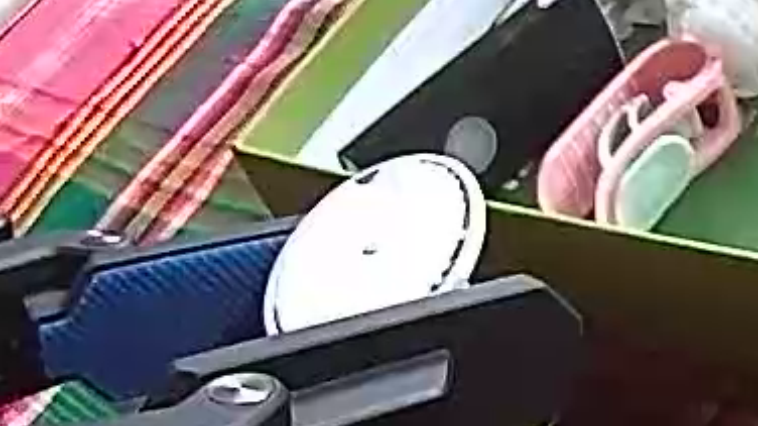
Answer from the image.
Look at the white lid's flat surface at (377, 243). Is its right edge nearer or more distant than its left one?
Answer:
nearer
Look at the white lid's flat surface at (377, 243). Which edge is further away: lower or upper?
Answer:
upper
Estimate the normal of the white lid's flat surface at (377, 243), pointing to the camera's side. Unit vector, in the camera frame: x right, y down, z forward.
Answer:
(-0.51, -0.58, -0.63)
